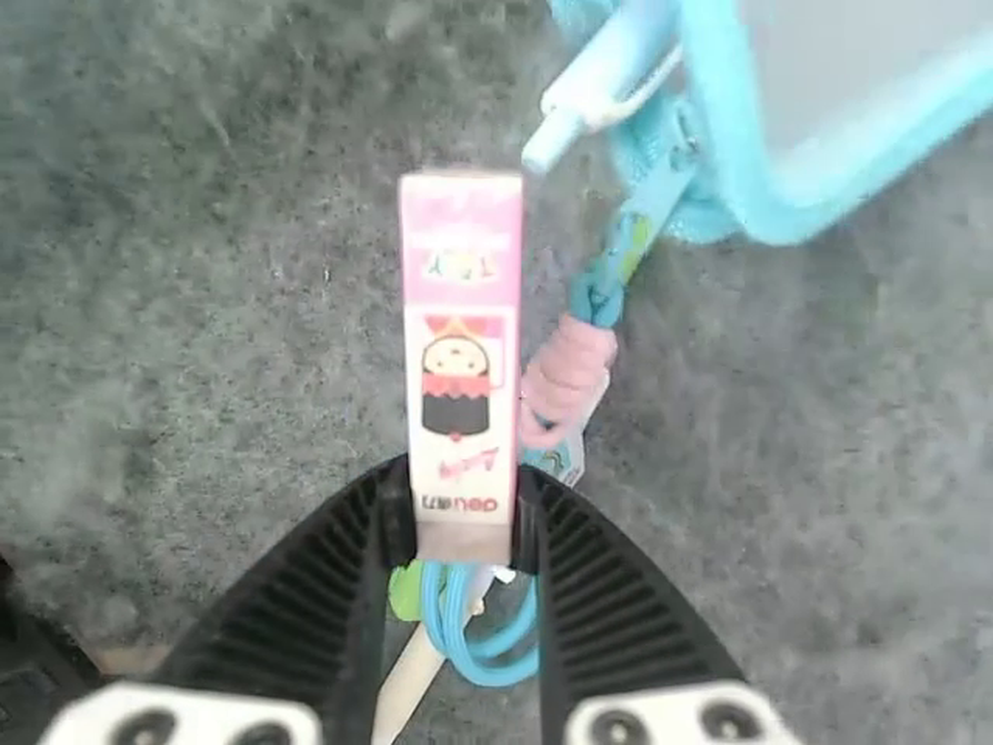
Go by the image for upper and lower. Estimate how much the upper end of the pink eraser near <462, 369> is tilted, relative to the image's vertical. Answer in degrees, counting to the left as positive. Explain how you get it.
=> Ends: upper <458, 172>; lower <465, 565>
Result: 1
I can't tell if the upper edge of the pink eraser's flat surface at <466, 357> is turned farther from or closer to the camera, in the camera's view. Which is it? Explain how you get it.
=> Normal (right, down, forward): [-0.09, 0.47, -0.88]
Result: closer
